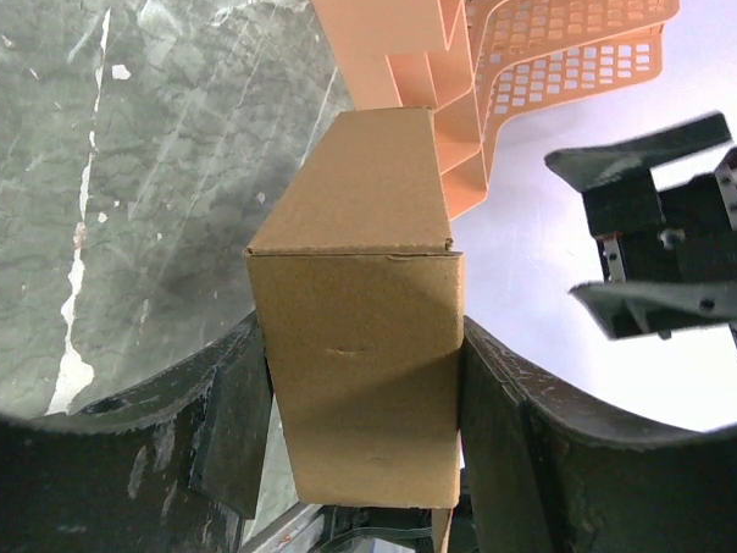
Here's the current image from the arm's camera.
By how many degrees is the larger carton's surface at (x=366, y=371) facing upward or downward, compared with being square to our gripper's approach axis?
22° upward
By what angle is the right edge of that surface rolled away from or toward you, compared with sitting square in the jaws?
4° toward me
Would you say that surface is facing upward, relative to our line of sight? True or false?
false
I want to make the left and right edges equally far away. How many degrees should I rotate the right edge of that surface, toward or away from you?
turn it 7° away from me
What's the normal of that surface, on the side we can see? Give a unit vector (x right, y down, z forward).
(-0.09, 0.48, -0.87)
